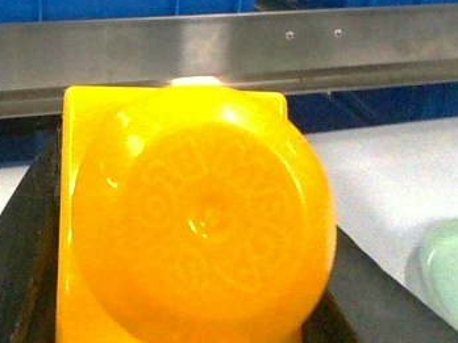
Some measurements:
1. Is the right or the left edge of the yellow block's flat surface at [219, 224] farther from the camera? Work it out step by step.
Normal (right, down, forward): x=0.21, y=0.08, z=-0.97
Result: the right edge
